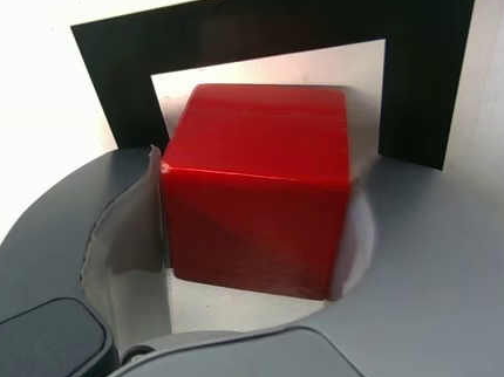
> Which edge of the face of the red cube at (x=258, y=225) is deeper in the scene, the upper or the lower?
Lower
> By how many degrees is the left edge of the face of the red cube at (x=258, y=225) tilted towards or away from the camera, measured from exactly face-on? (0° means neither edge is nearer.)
Away by 10°
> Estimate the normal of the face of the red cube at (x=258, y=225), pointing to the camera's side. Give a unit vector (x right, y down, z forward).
x=-0.14, y=0.58, z=-0.80
